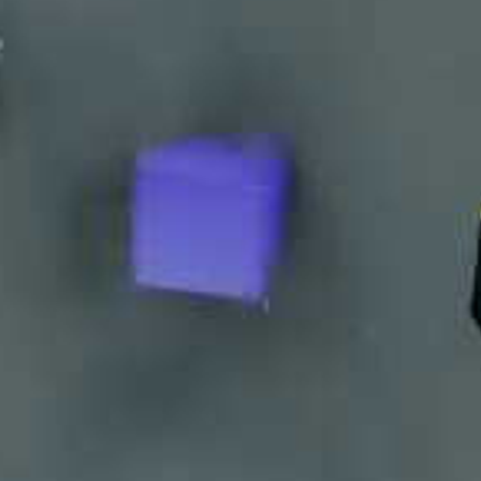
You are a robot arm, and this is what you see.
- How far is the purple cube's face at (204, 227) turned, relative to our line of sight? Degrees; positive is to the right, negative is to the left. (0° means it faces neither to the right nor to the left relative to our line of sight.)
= -14
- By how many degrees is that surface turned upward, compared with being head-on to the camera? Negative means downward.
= -16
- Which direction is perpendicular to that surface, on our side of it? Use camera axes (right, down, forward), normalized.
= x=-0.18, y=0.28, z=-0.94
